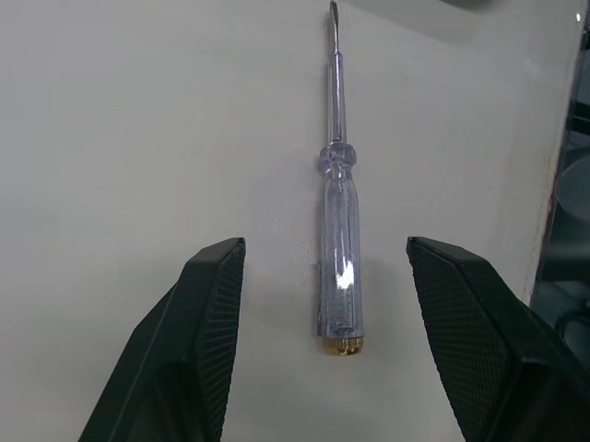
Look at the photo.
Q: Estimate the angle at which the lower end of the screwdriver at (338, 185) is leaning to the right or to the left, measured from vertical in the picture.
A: right by 1 degree
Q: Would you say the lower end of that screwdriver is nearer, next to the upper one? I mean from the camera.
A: yep
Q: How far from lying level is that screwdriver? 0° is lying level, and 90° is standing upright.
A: 2 degrees
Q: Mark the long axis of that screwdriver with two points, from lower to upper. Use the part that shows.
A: (342, 355) and (333, 1)
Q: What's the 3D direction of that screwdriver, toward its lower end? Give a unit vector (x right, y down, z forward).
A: x=-0.01, y=0.97, z=-0.25
